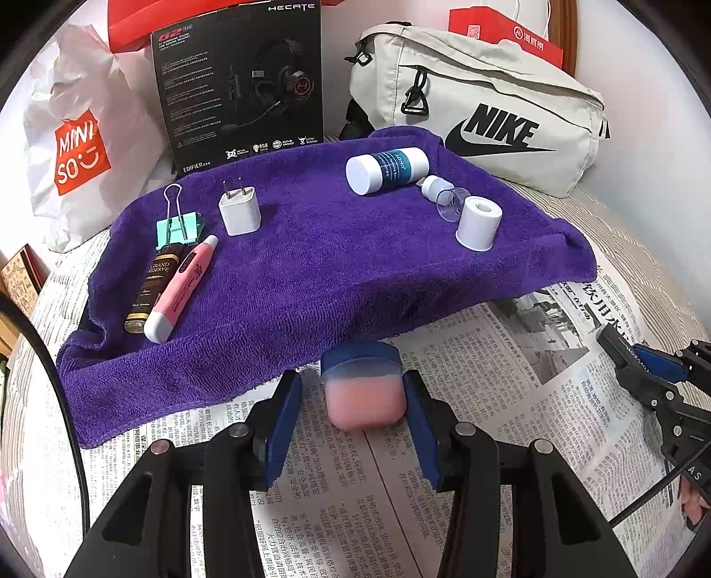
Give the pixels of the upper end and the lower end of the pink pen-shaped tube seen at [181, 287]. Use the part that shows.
[215, 236] and [151, 341]

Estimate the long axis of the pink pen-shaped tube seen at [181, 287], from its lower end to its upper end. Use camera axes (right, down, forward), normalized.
(0.12, -0.74, 0.67)

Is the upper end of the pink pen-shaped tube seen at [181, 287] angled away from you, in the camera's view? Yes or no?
Yes.

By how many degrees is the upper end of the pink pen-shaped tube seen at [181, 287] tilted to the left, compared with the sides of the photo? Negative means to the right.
-31

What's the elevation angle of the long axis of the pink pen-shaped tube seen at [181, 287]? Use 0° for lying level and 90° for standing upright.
1 degree.

